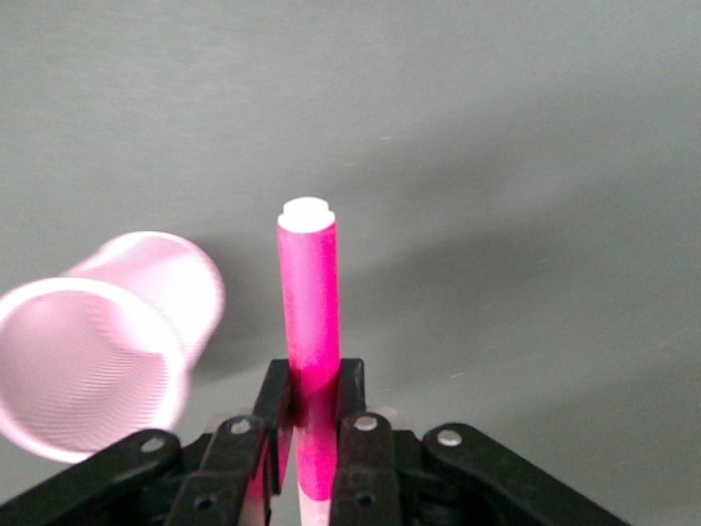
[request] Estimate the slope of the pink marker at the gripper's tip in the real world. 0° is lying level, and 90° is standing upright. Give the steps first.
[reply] Ends: upper column 309, row 198; lower column 319, row 525
Axis, lower to upper (right, down, forward): x=0.00, y=-0.90, z=-0.44
Up: x=0.03, y=0.31, z=-0.95
Result: 8 degrees.
